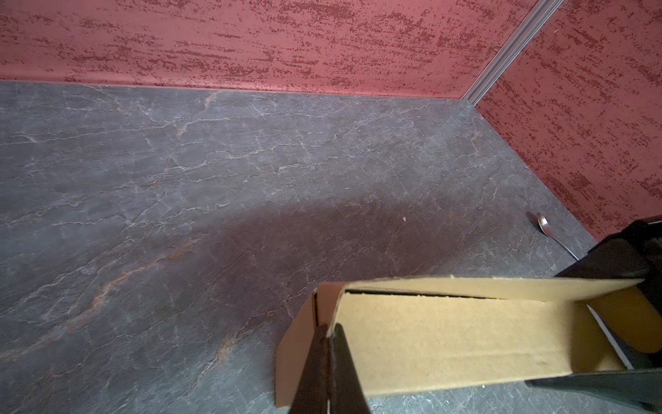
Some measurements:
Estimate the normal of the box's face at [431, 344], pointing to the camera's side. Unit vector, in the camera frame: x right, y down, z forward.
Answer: (0.31, -0.54, -0.78)
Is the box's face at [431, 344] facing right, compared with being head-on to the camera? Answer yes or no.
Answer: yes
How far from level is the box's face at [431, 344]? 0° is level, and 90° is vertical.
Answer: 0 degrees
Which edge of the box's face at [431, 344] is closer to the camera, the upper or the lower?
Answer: lower
